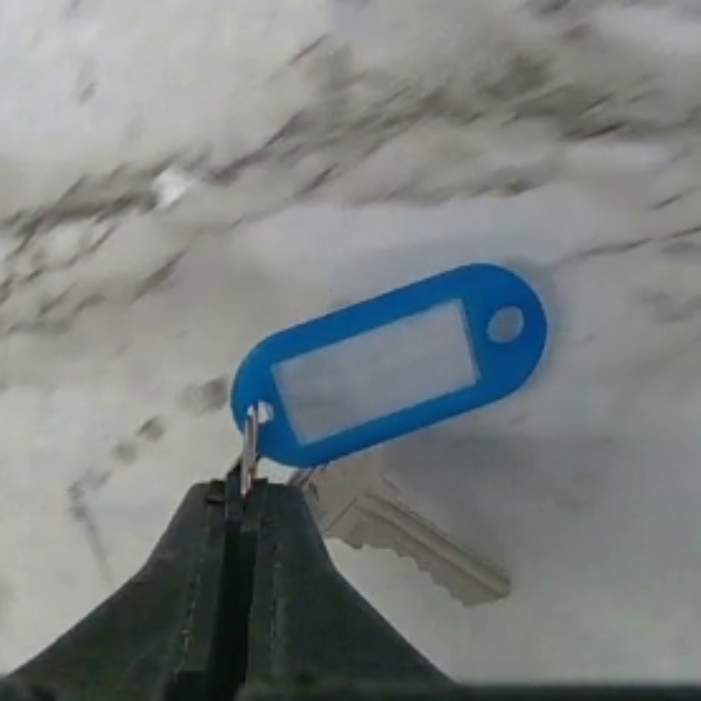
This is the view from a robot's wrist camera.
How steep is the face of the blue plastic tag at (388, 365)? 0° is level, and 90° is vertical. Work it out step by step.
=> Normal (right, down, forward): (0.00, 0.08, -1.00)
Up: (-0.26, 0.25, -0.93)
Result: 18°.
